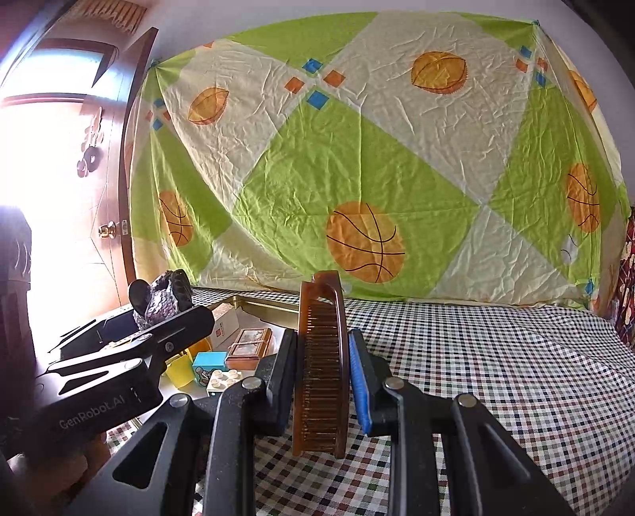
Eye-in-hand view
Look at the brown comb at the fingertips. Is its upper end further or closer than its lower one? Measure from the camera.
further
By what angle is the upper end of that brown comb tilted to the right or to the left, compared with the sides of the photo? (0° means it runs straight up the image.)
to the right by 2 degrees
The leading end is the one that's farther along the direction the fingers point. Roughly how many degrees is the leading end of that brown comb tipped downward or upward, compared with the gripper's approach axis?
upward by 40 degrees
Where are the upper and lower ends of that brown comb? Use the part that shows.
324,270 and 319,457
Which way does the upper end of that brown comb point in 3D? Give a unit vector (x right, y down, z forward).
x=0.04, y=-0.78, z=0.63
